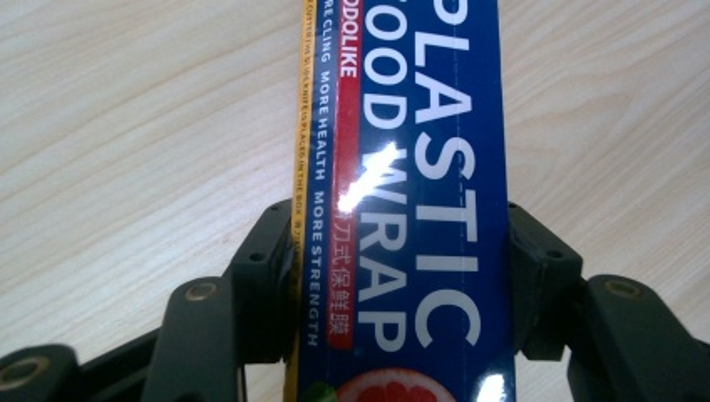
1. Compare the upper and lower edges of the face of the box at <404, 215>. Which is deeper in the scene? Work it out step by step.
Normal (right, down, forward): (0.11, -0.21, -0.97)
Result: upper
